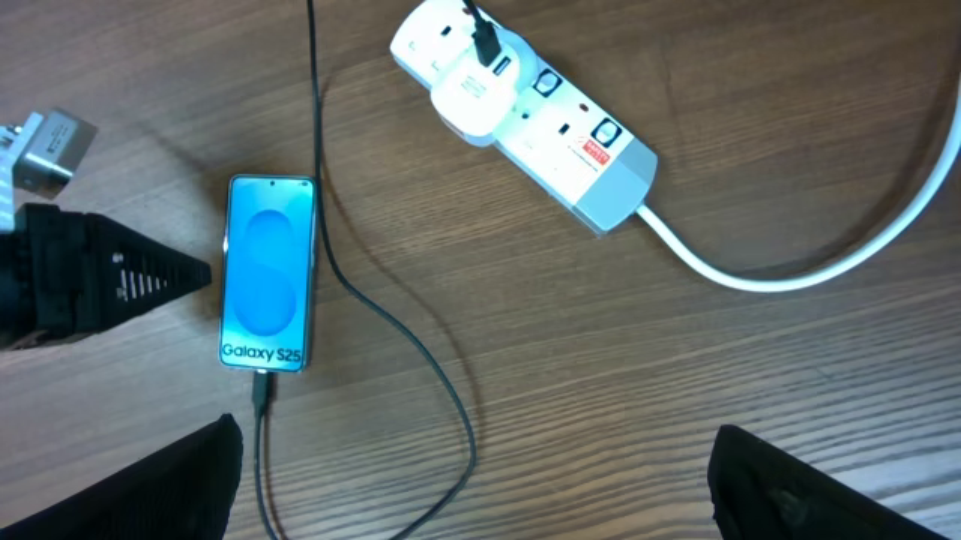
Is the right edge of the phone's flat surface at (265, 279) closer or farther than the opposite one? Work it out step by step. Normal (right, down, forward): [-0.11, -0.03, -0.99]
Result: closer
